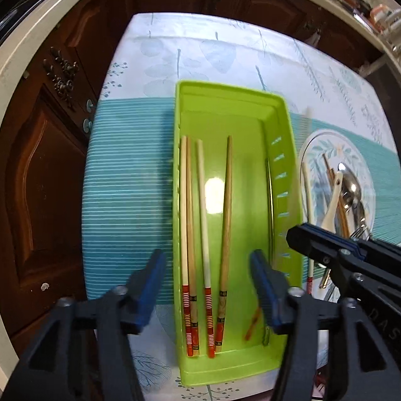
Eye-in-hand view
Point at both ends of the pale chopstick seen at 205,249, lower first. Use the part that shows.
212,357 and 199,139
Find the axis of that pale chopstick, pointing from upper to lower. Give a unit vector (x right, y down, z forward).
[0.05, 0.99, -0.14]
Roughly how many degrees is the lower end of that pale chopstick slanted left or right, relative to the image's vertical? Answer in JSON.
{"direction": "right", "degrees": 3}
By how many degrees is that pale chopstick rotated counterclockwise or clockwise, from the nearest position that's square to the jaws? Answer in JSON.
{"direction": "counterclockwise", "degrees": 4}
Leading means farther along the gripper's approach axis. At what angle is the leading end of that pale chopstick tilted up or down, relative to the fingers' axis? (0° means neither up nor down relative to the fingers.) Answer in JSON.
{"direction": "up", "degrees": 68}
